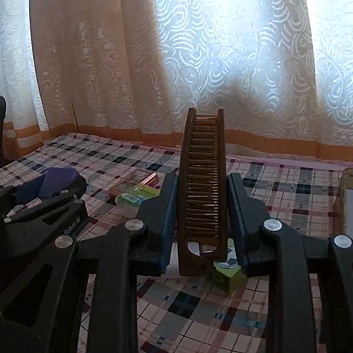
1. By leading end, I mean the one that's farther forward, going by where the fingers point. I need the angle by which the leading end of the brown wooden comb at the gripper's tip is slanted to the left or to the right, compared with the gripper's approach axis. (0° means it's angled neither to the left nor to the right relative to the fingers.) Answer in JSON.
{"direction": "right", "degrees": 2}
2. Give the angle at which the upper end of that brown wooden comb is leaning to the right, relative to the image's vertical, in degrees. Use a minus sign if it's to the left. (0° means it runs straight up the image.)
1
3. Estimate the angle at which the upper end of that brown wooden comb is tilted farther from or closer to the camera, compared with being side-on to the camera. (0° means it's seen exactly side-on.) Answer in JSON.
{"direction": "farther", "degrees": 25}
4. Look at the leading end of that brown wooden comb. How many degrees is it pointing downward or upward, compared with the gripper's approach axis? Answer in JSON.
{"direction": "up", "degrees": 35}
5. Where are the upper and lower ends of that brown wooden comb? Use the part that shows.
[204, 108] and [200, 276]
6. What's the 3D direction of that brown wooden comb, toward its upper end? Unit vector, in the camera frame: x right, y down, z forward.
[0.08, -0.90, 0.43]
